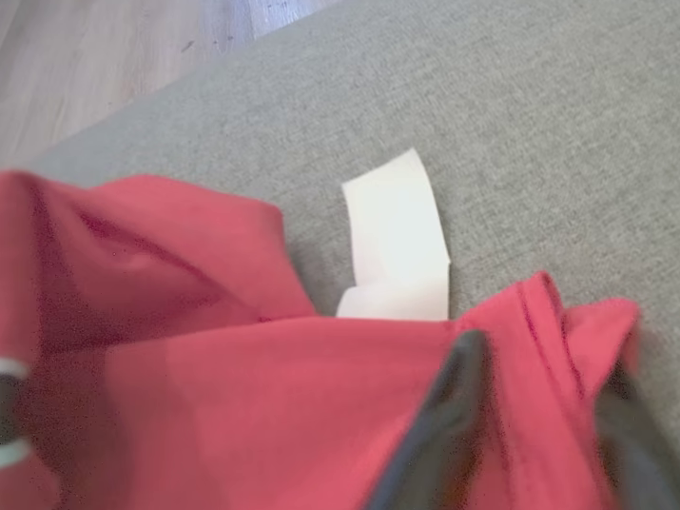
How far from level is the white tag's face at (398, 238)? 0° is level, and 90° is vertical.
4°

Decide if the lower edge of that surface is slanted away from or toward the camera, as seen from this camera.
toward

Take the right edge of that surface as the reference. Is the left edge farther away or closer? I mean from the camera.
farther away

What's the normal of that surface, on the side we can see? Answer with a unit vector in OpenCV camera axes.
x=-0.50, y=-0.56, z=-0.66

